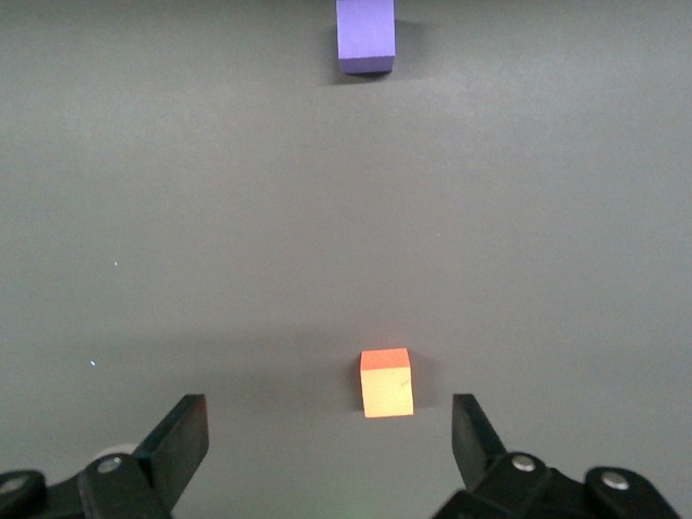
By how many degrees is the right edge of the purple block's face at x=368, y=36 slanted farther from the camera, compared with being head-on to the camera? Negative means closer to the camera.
-1
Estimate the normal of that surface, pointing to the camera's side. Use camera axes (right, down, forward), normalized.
(-0.07, 0.19, -0.98)
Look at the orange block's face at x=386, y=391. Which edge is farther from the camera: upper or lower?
lower
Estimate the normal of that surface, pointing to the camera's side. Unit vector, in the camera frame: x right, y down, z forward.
(-0.02, 0.13, -0.99)
